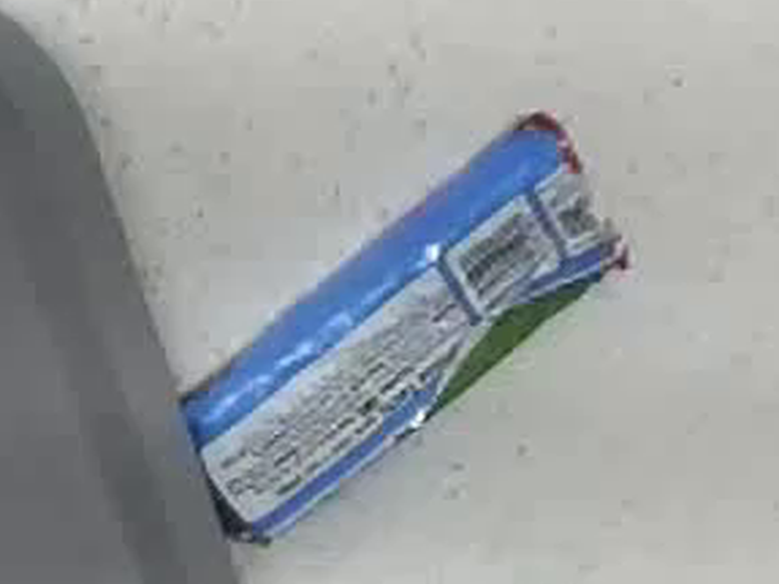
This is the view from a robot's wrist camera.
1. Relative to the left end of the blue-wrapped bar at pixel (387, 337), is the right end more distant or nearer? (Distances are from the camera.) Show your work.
Ends: right (594, 158); left (197, 502)
Axis, left to right (right, down, forward): [0.72, -0.65, 0.23]
Result: more distant
